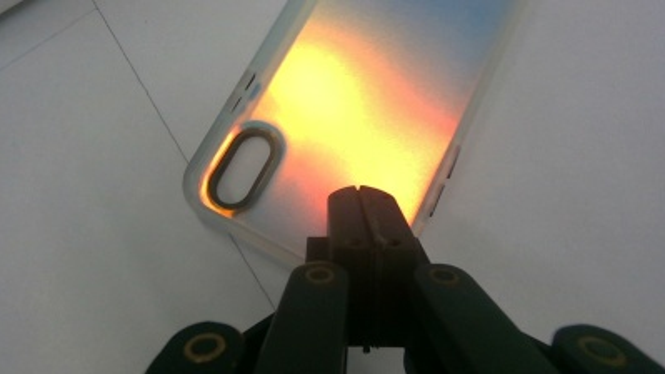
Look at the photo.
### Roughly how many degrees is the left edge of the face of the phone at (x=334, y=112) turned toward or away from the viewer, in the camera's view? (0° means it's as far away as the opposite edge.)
6 degrees away from the viewer

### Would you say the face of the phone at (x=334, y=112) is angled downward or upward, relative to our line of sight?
upward

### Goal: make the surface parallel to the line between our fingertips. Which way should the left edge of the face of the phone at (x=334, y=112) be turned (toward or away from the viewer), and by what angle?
turn it 7 degrees toward the viewer

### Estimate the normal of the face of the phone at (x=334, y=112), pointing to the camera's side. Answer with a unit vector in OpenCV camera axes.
x=-0.10, y=-0.27, z=-0.96

